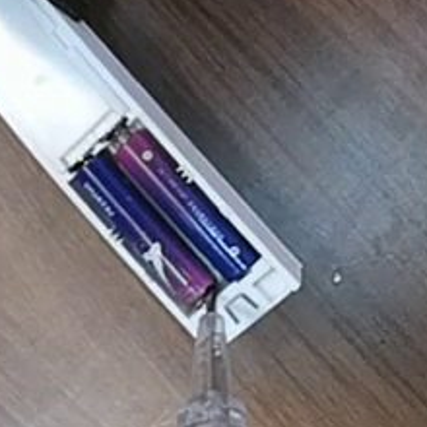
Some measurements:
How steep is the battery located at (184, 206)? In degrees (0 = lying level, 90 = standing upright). 2 degrees.
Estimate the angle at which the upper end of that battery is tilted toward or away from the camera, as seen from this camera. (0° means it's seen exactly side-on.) 0 degrees.
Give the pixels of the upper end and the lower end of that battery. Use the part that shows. (122, 139) and (247, 272)
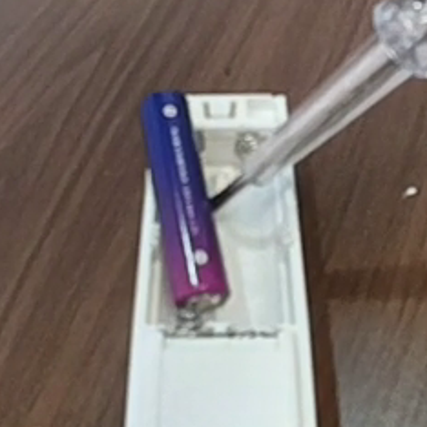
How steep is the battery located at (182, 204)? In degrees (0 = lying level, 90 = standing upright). 8 degrees.
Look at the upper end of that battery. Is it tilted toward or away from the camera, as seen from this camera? Away.
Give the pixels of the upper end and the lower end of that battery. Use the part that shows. (160, 92) and (205, 316)
